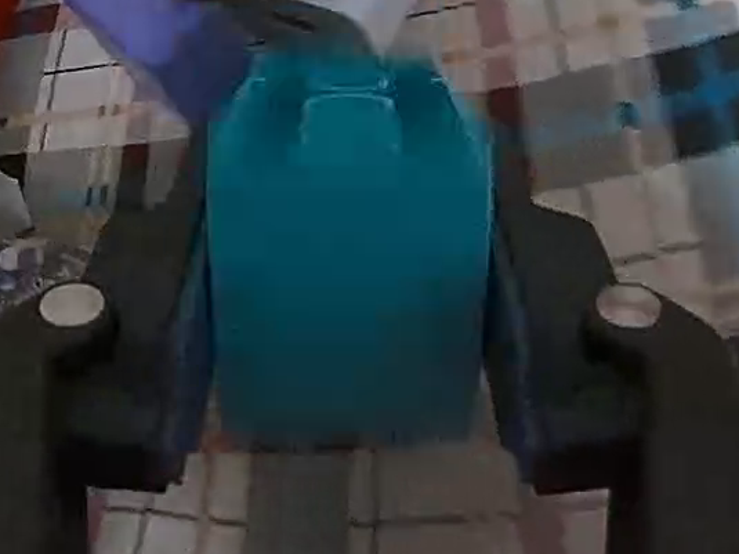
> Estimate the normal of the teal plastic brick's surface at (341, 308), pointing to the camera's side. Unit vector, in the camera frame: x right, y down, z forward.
[0.01, 0.55, -0.84]
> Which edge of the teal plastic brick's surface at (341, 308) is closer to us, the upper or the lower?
Upper.
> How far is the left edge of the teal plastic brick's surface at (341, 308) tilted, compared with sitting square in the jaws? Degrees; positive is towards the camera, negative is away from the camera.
-1
